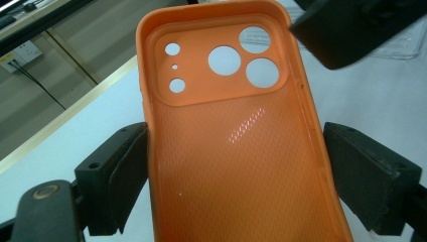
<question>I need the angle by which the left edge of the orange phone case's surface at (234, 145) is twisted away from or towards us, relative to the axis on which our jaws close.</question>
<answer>0 degrees</answer>
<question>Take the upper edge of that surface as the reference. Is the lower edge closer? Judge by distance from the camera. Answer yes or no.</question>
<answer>yes</answer>
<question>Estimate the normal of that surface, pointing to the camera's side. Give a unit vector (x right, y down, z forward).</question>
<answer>[0.01, -0.26, -0.97]</answer>
